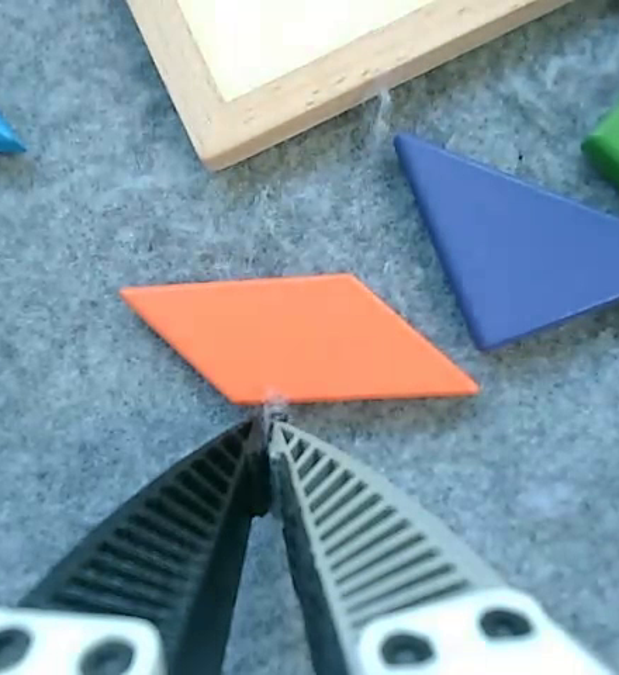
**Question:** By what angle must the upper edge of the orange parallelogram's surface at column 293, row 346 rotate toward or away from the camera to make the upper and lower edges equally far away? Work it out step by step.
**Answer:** Normal (right, down, forward): x=-0.10, y=-0.07, z=-0.99
Result: turn it toward the camera by 3 degrees

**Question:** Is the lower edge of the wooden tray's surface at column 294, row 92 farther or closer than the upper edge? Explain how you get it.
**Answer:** Normal (right, down, forward): x=-0.11, y=-0.10, z=-0.99
Result: closer

